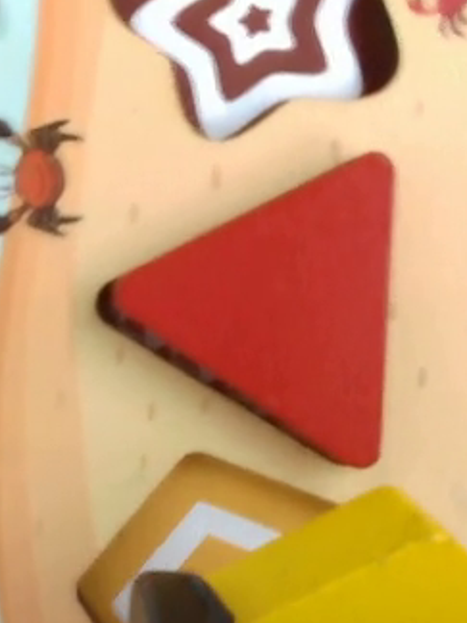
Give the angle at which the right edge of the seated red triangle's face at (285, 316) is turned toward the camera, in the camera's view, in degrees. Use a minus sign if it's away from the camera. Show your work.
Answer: Normal (right, down, forward): [0.10, 0.01, -0.99]
Result: -8
